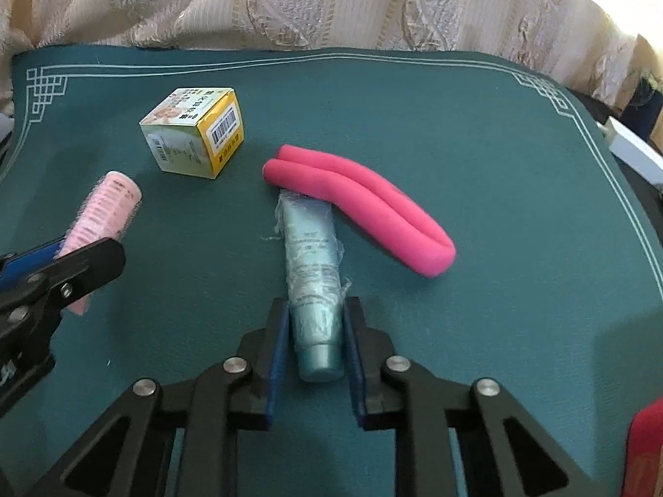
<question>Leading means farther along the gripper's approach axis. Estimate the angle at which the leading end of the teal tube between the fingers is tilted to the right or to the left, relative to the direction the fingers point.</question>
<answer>Left by 7°.</answer>
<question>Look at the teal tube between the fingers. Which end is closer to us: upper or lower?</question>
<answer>Lower.</answer>
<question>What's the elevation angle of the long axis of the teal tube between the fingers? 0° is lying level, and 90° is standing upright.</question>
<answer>4°.</answer>
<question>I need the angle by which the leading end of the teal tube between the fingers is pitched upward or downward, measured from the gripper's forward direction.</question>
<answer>Up by 35°.</answer>
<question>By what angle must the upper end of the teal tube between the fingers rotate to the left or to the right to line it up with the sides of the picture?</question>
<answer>Turn it right by 6°.</answer>
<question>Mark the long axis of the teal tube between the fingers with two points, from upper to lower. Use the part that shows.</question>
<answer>x=302, y=187 and x=324, y=382</answer>
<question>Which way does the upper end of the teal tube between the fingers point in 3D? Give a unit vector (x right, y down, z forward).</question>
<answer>(-0.13, -0.79, 0.59)</answer>
